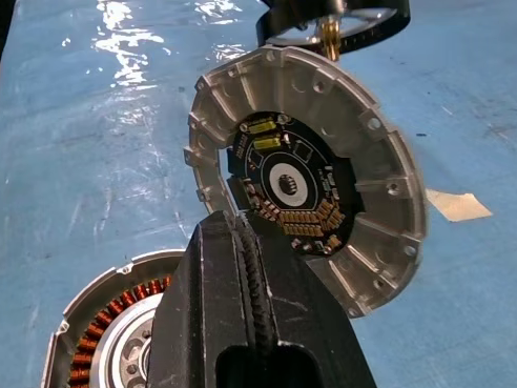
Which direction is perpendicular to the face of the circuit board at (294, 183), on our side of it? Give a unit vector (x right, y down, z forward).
x=-0.68, y=0.40, z=-0.62
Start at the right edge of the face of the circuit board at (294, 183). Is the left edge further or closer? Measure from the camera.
Further.
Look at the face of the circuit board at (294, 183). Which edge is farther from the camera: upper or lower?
The lower edge.
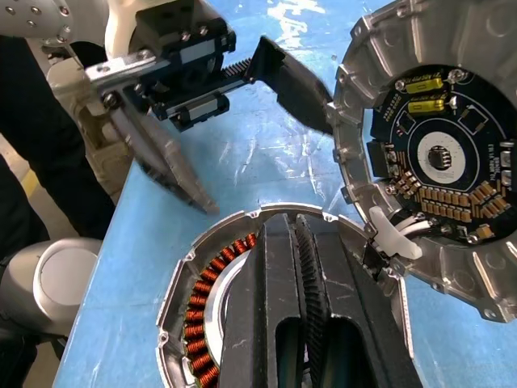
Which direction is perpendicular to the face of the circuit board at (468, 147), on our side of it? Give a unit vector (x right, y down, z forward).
x=-0.90, y=0.31, z=-0.29
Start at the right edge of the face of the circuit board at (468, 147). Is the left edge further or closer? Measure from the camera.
Further.
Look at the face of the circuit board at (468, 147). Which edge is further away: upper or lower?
The lower edge.
